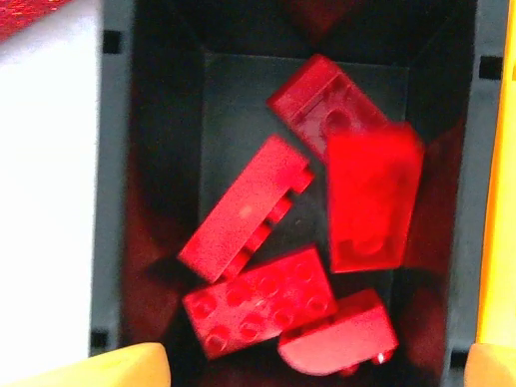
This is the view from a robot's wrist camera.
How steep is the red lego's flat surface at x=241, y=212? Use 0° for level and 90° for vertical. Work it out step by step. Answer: Normal (right, down, forward): [-0.13, 0.03, -0.99]
Up: [-0.15, 0.01, -0.99]
Result: 1 degree
